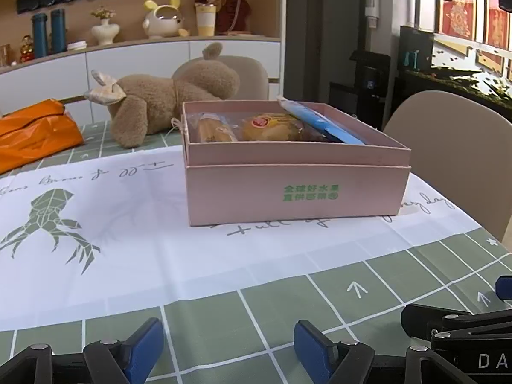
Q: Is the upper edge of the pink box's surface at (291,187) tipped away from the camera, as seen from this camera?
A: Nope.
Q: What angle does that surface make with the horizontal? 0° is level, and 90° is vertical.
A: 89°.
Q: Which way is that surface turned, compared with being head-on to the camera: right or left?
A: Right.
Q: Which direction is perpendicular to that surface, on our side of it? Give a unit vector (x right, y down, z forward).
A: x=0.19, y=0.42, z=-0.89
